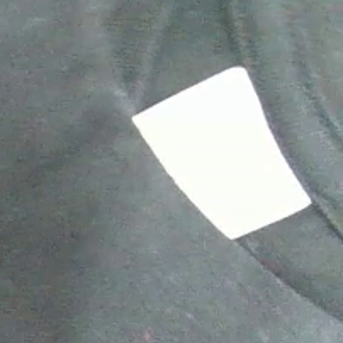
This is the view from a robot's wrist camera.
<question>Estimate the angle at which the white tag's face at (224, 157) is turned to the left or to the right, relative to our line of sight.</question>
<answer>right by 21 degrees</answer>
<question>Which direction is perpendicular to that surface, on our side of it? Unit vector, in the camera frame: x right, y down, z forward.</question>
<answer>[0.29, -0.19, -0.94]</answer>
